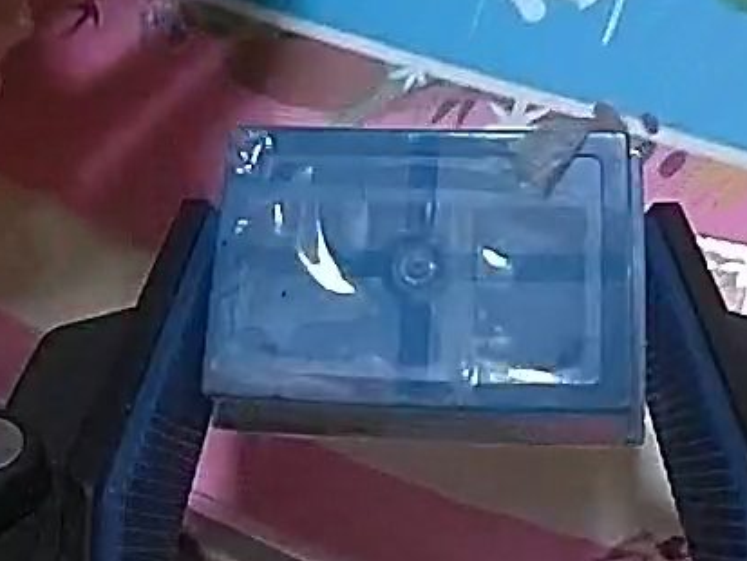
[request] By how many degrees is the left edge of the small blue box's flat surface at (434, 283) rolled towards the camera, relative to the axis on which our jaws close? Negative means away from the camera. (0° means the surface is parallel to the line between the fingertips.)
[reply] -6
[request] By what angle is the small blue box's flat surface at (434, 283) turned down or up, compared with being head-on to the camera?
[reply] up by 14 deg
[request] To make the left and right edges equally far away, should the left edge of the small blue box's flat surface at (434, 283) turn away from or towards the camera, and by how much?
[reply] turn it towards the camera by 6 deg
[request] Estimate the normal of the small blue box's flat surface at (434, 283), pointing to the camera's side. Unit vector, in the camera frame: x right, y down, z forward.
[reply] (-0.15, -0.24, -0.96)
